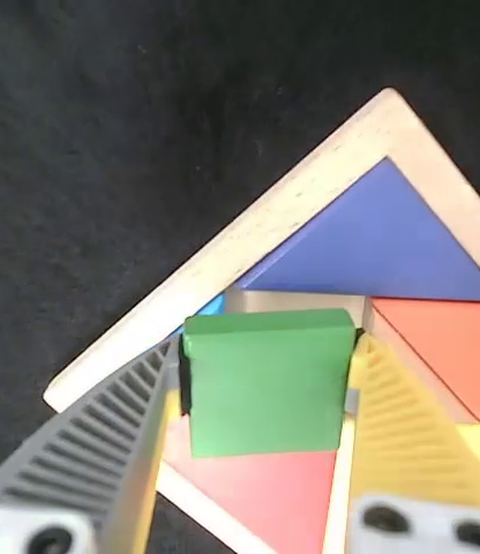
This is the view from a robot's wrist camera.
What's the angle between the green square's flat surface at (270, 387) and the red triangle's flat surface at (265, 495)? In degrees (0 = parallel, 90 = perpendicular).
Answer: 4 deg.
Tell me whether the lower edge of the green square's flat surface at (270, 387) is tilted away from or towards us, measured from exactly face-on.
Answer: Away.
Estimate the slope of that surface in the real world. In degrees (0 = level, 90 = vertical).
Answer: 5 deg.
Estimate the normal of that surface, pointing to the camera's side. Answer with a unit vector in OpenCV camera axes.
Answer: [0.05, 0.45, -0.89]
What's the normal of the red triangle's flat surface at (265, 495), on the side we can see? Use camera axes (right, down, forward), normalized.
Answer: [-0.02, 0.41, -0.91]
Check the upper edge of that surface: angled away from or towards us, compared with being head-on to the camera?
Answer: Towards.
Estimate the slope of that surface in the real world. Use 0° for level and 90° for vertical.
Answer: 2 deg.
